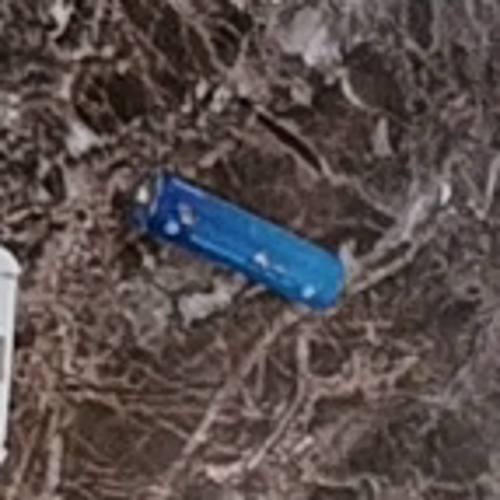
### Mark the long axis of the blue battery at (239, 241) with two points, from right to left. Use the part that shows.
(341, 292) and (137, 192)

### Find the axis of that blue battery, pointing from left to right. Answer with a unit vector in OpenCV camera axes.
x=0.79, y=0.35, z=0.50

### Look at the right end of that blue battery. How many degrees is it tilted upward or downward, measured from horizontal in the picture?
down by 26°

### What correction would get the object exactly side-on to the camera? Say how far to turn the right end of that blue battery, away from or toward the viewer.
turn it toward the viewer by 30°

